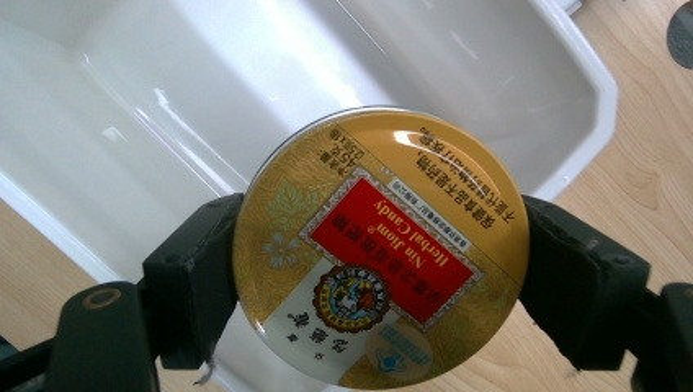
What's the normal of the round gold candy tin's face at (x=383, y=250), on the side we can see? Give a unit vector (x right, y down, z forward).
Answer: x=0.05, y=0.20, z=-0.98
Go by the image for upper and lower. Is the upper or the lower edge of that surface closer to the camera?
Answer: upper
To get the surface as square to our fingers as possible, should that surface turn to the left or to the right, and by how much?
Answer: turn it 2° left
